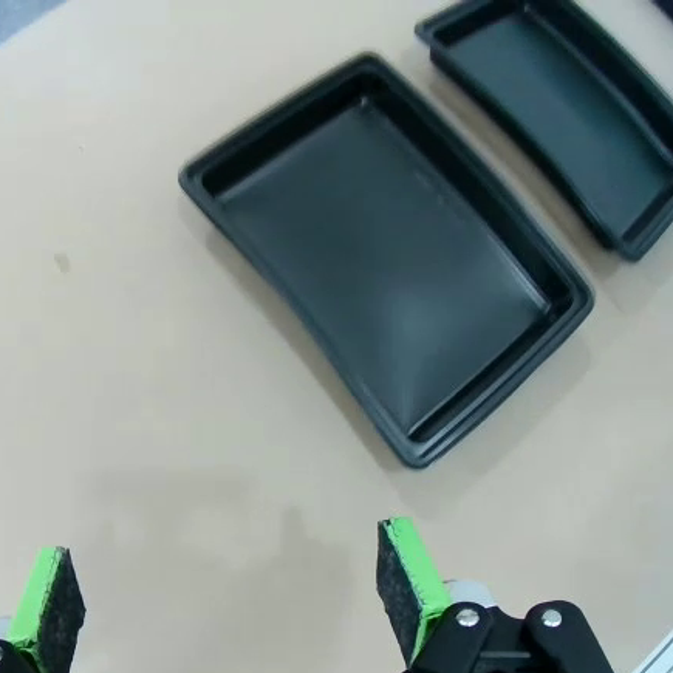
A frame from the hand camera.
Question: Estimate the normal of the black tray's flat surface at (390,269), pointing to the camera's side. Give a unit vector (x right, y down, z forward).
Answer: [0.12, -0.20, -0.97]

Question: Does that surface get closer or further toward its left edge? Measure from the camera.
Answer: Closer

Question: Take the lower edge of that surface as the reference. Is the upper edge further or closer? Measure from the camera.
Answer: Further

